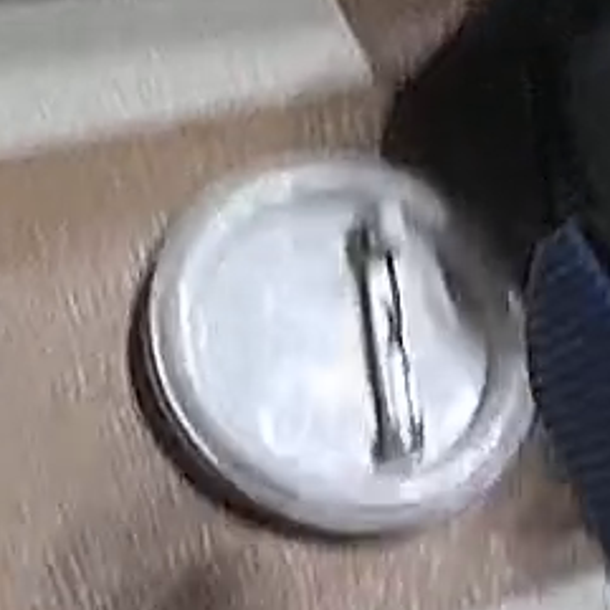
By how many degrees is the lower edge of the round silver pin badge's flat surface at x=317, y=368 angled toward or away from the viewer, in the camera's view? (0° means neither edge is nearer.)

Toward the viewer by 25 degrees

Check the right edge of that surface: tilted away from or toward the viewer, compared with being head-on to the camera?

Away from the viewer

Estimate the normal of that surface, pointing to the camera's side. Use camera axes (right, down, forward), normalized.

(0.29, -0.44, -0.85)

